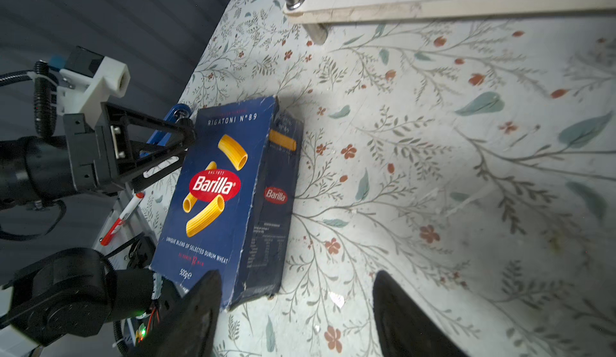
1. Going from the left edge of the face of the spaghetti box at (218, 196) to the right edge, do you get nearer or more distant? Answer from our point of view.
Nearer.
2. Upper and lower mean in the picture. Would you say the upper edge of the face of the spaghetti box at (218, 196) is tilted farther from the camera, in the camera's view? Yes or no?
Yes.
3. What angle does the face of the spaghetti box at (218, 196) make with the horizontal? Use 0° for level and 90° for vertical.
2 degrees.
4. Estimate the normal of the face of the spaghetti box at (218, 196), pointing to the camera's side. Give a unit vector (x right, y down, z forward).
[-0.48, -0.28, -0.83]
